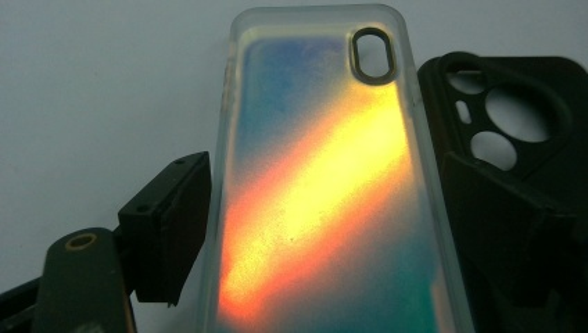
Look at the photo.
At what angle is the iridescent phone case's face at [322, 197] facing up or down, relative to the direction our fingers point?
Up by 38 degrees
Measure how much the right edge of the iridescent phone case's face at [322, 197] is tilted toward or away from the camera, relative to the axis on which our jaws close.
Toward by 3 degrees
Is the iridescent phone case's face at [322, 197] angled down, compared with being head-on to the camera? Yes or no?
No
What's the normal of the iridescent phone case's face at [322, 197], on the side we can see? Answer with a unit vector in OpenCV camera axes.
x=-0.05, y=-0.35, z=-0.93
